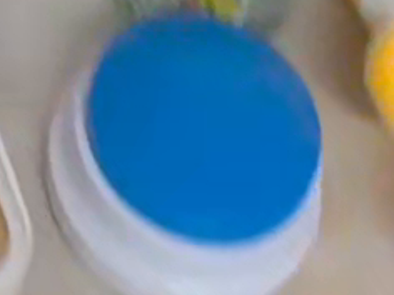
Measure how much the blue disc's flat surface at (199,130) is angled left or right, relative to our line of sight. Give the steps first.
Normal (right, down, forward): [0.27, -0.53, -0.80]
Result: right by 19°

